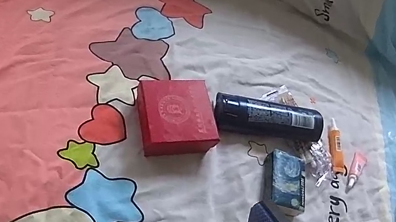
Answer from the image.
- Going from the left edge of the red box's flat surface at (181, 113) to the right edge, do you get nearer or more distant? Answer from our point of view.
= More distant.
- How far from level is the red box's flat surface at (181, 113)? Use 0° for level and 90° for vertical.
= 2 deg.
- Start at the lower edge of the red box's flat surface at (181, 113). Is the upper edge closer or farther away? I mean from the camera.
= Farther away.
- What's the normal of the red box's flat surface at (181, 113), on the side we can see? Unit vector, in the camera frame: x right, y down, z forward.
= [0.34, -0.49, -0.81]
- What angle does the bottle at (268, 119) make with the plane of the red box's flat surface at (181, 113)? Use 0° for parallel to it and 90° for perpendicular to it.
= 6 deg.
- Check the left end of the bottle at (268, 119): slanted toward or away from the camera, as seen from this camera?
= Toward the camera.
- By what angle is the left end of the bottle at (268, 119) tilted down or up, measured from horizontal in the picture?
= Up by 9 deg.
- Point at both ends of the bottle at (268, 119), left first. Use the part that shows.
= (213, 110) and (323, 128)
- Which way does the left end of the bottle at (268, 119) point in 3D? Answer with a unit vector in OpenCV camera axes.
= [-0.97, -0.14, -0.19]
